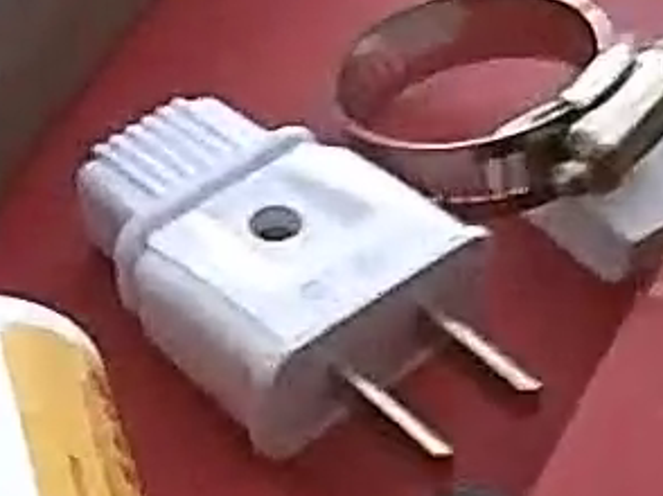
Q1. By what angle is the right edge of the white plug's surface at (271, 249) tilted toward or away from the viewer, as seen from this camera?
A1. Toward the viewer by 5°.

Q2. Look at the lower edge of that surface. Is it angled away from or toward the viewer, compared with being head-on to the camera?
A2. Toward the viewer.

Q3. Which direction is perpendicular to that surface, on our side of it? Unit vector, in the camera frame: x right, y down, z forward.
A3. (-0.03, -0.70, -0.71)

